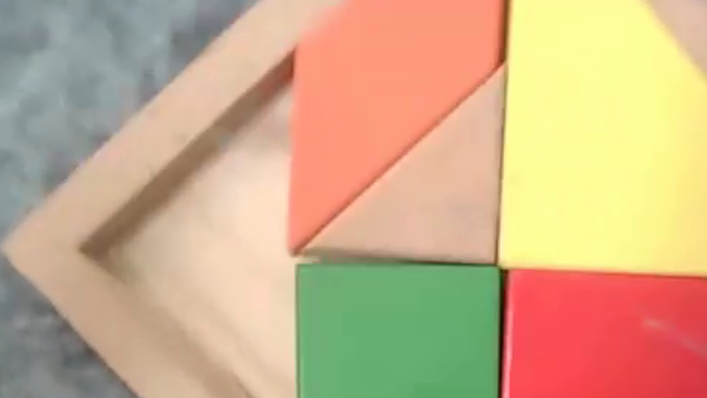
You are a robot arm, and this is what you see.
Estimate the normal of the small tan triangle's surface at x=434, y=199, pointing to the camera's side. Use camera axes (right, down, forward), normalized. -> [-0.12, -0.13, -0.98]
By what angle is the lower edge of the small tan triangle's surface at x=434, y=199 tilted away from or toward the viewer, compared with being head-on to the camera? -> Toward by 7°
